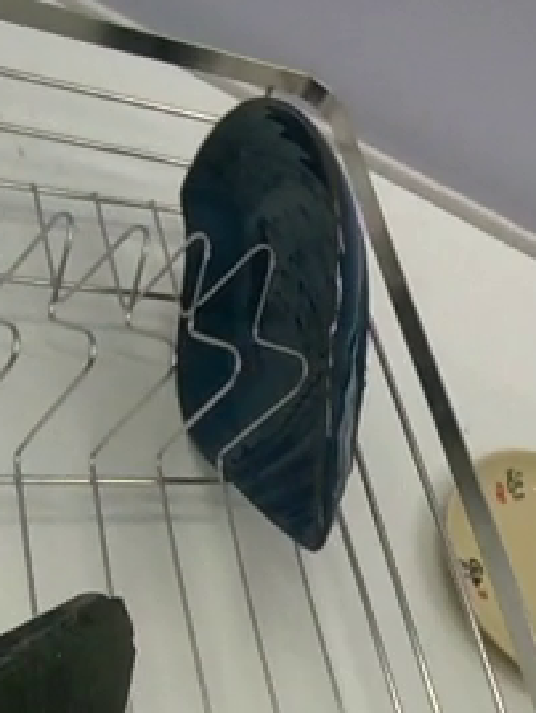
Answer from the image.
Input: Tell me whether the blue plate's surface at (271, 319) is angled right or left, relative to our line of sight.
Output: left
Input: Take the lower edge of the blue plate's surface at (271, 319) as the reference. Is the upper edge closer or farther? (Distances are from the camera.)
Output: farther
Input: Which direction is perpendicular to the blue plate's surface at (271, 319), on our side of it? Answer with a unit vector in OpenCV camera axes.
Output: (-0.88, -0.08, -0.48)
